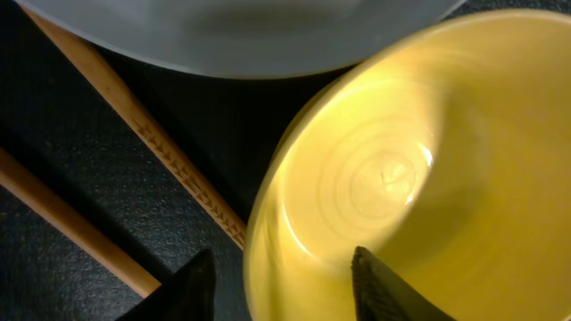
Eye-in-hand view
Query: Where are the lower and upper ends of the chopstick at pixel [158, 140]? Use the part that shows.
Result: [249, 243] and [34, 0]
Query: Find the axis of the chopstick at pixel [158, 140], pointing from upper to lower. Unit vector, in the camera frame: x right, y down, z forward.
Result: [0.53, 0.76, 0.39]
